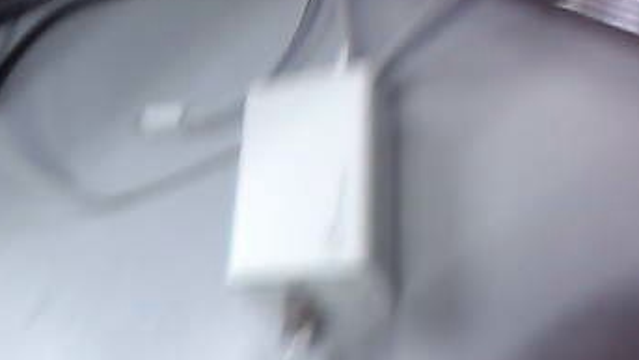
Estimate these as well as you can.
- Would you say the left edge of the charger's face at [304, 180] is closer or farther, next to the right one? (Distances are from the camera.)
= farther
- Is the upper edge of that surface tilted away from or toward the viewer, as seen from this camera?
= away
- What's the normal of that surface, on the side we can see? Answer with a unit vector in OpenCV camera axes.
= x=-0.32, y=-0.46, z=-0.83
